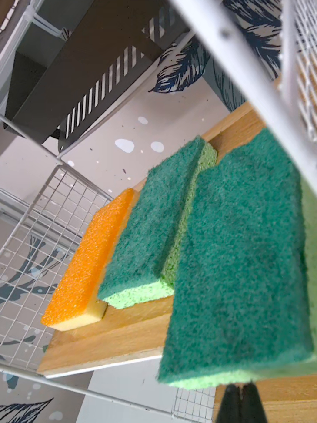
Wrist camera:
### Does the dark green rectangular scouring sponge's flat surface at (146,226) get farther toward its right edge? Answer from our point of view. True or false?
False.

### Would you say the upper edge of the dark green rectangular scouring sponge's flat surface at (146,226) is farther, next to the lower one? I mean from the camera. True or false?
True.

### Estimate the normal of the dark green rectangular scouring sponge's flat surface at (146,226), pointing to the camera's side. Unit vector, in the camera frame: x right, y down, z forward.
(-0.76, -0.56, -0.34)

